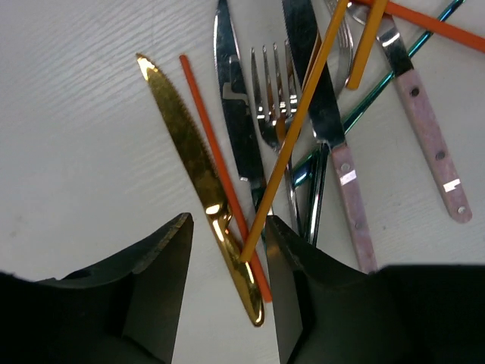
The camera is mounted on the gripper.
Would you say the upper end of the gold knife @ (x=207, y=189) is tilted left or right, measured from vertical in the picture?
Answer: Left
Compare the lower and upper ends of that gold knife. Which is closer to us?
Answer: Upper
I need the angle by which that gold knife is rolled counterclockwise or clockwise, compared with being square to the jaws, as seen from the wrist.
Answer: Counterclockwise by 22 degrees
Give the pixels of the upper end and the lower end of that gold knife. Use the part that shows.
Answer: (x=151, y=49) and (x=261, y=324)
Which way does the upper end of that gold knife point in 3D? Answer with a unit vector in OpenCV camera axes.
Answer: [-0.32, -0.90, -0.31]
